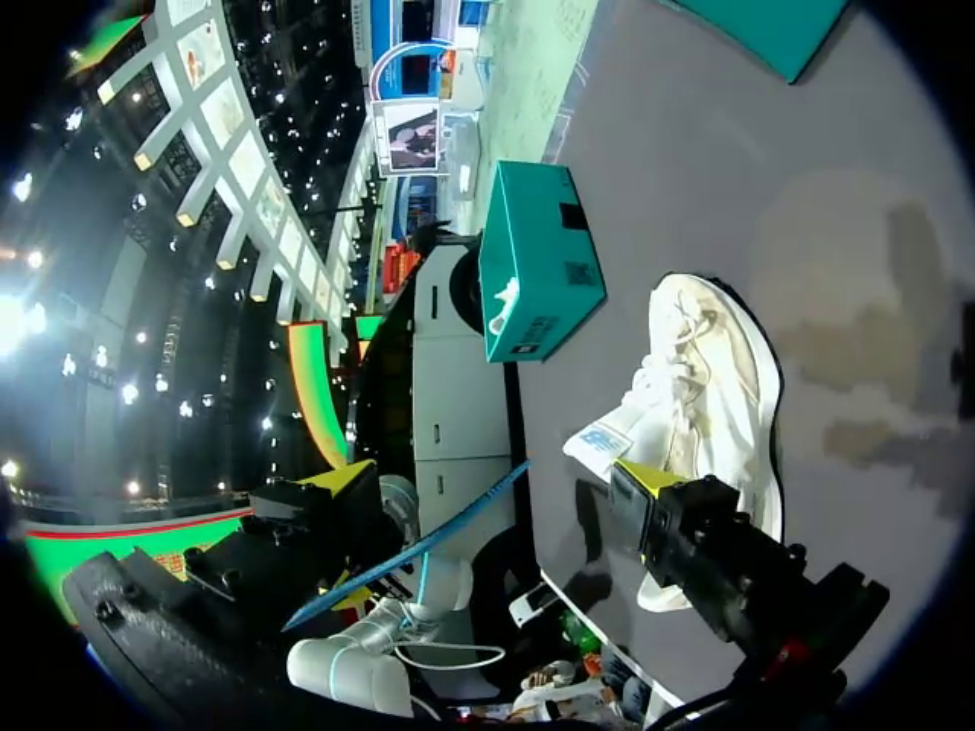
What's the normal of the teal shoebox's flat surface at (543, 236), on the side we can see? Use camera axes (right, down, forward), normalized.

[0.12, -0.25, -0.96]

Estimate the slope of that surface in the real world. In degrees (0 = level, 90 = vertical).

90°

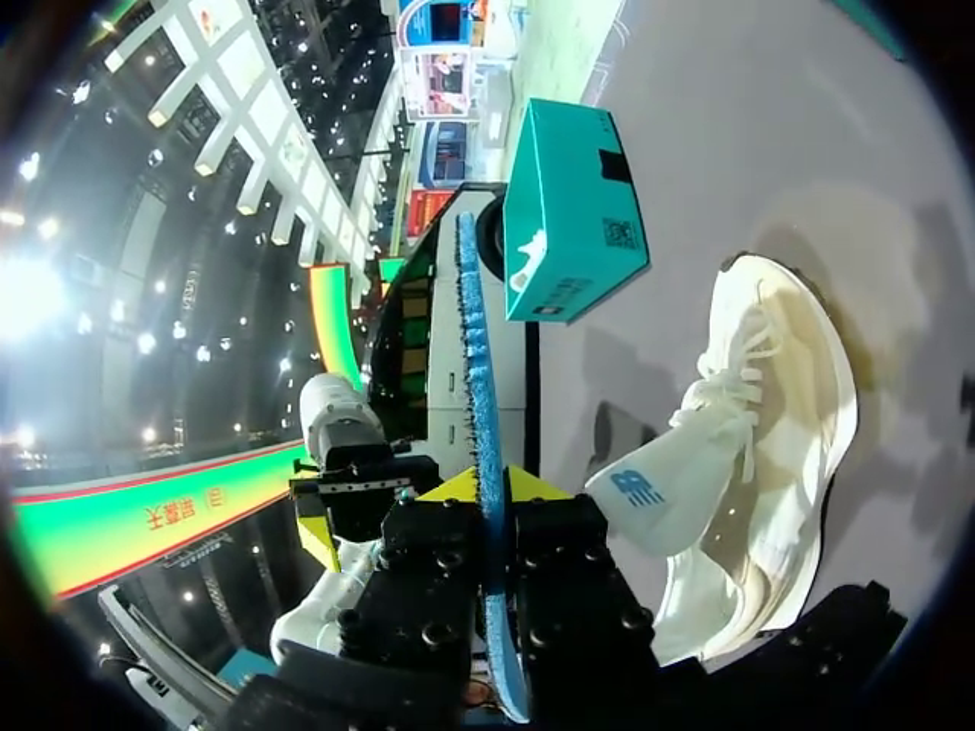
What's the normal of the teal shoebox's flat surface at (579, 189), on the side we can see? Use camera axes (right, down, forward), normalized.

[0.07, -0.09, -0.99]

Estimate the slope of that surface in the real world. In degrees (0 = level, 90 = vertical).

90°

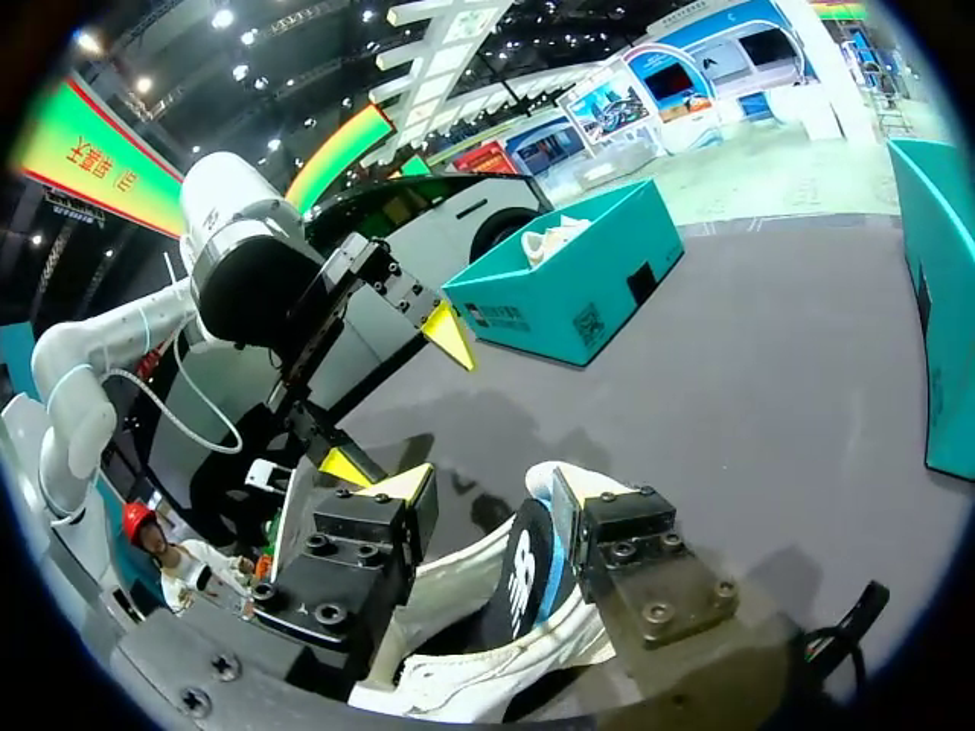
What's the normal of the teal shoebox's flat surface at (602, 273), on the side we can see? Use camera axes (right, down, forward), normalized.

[0.40, 0.19, -0.90]

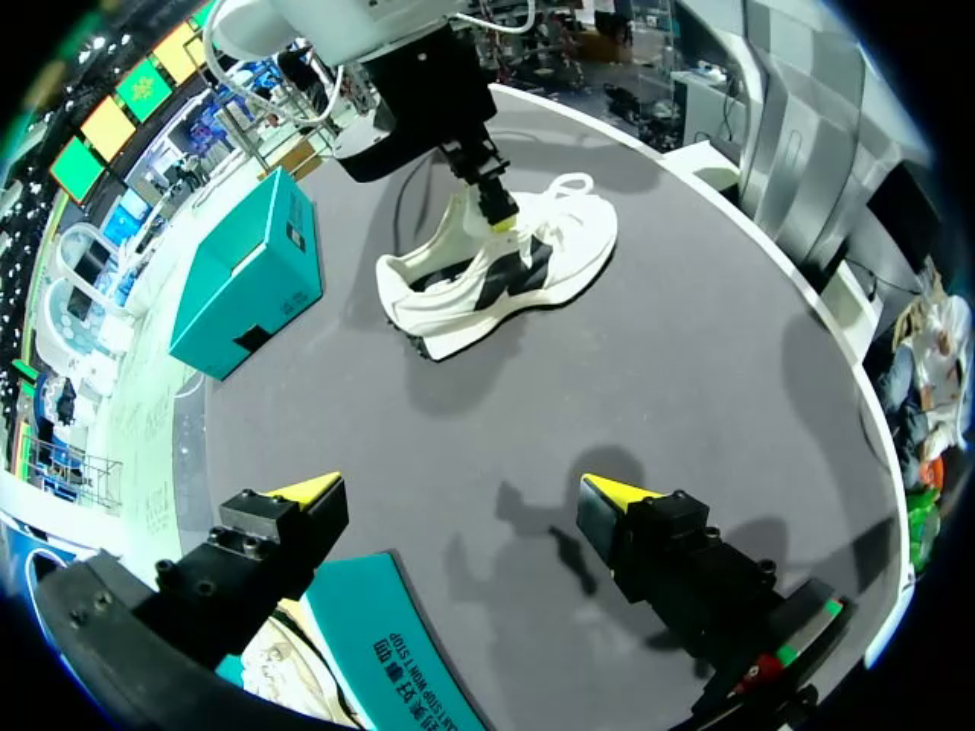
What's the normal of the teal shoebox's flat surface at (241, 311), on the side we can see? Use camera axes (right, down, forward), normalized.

[0.46, 0.77, -0.44]

